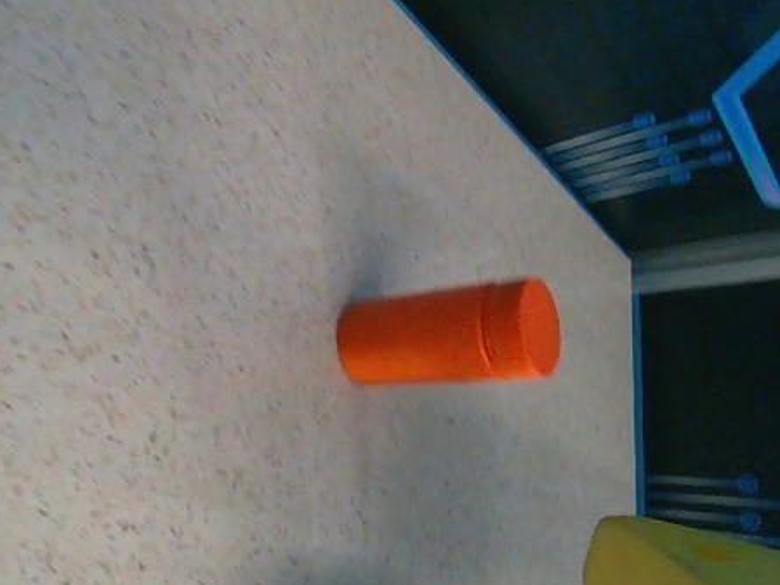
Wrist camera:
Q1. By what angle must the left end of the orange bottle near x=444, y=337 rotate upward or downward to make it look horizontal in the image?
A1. Turn it up by 6°.

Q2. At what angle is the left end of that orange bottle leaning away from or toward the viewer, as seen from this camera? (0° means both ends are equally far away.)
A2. Away by 29°.

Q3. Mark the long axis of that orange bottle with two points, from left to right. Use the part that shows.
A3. x=338, y=349 and x=559, y=325

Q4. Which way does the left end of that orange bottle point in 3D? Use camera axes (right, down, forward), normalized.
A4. x=-0.84, y=0.15, z=0.53

